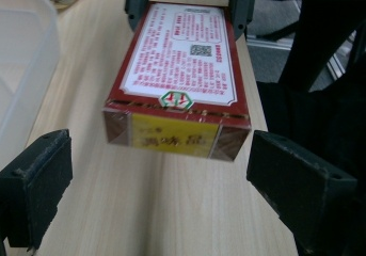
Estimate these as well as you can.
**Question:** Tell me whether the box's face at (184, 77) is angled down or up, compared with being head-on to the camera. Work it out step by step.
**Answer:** Normal (right, down, forward): x=0.14, y=-0.65, z=-0.75
Result: Up.

